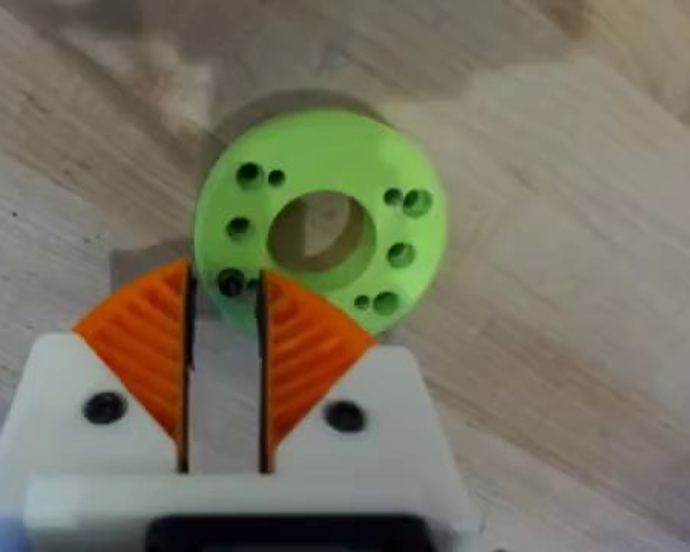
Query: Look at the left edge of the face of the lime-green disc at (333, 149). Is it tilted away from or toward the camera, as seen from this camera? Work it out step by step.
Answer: Normal (right, down, forward): [0.23, 0.33, -0.91]
Result: toward
